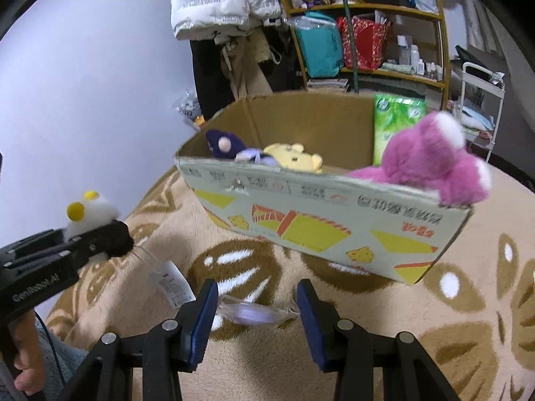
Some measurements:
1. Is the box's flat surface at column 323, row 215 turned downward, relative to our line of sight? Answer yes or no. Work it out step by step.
Normal (right, down, forward): x=-0.43, y=0.73, z=-0.53
Result: Yes.
